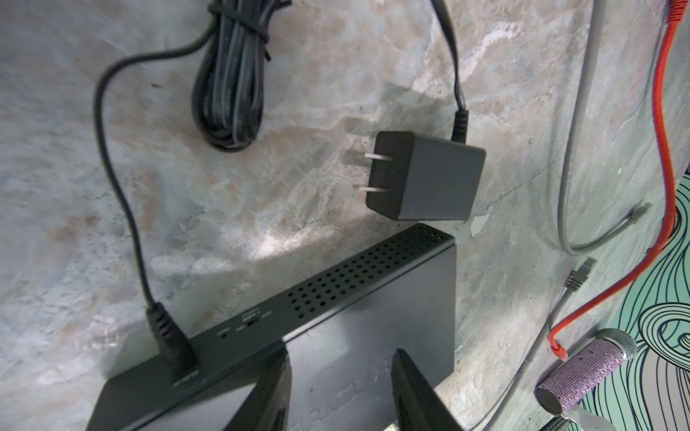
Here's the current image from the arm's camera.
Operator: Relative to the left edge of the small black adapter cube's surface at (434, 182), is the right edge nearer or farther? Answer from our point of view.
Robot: Farther
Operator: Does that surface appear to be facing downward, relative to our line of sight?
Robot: Yes
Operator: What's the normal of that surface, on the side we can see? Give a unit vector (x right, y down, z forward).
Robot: [0.47, 0.28, -0.84]
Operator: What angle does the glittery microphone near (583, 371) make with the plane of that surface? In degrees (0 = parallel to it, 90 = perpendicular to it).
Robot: 2 deg
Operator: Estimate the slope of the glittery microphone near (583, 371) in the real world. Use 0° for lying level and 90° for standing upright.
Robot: 3 deg
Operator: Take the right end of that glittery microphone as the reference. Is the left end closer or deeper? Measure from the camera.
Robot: Closer
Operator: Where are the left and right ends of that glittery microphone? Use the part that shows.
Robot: (542, 406) and (627, 334)
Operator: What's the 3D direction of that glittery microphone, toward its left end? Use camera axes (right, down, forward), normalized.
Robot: [-0.90, 0.21, -0.39]
